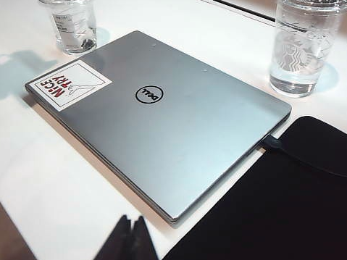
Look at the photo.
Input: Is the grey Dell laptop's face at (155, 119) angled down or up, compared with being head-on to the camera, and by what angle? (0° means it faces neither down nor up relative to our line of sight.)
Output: 45° up
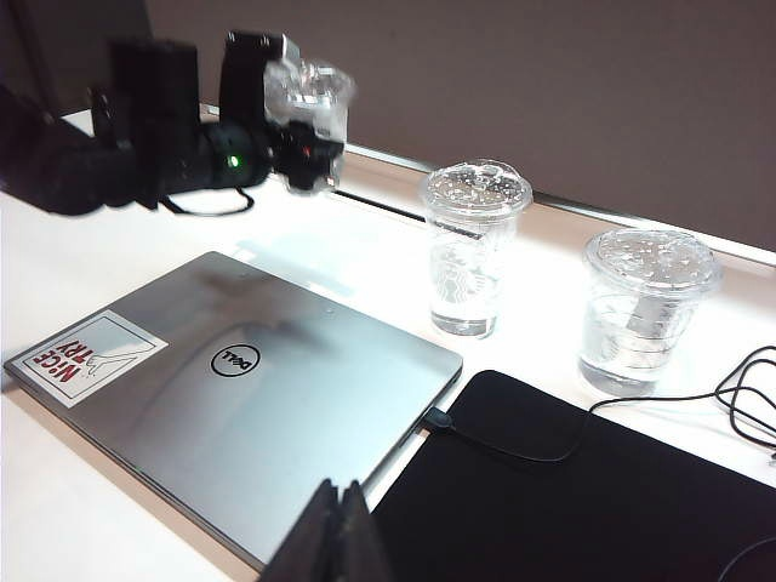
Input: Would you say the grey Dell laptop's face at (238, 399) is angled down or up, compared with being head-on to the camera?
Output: up
